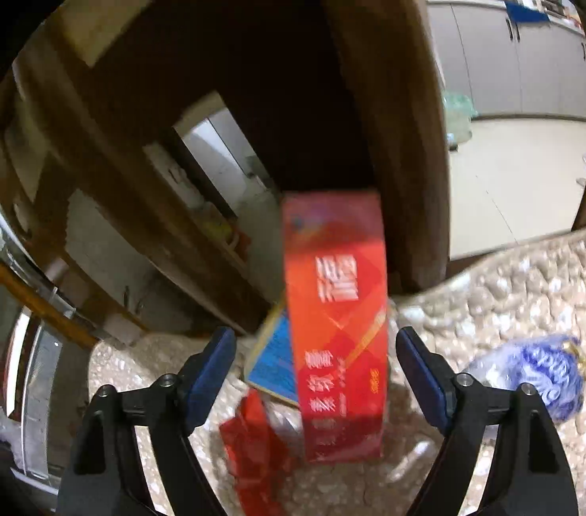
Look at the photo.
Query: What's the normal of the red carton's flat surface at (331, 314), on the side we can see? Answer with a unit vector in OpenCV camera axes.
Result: [-0.13, -0.03, -0.99]
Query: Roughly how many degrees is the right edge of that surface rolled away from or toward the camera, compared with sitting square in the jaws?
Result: Toward the camera by 3°
